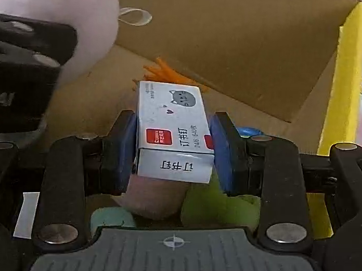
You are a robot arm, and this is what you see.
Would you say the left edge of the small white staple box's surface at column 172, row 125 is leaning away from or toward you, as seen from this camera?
toward
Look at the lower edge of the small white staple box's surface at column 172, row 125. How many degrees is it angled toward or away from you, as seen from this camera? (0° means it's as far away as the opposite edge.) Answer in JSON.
{"direction": "toward", "degrees": 47}
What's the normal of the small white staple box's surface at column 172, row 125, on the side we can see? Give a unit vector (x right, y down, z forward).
(0.14, -0.71, -0.69)
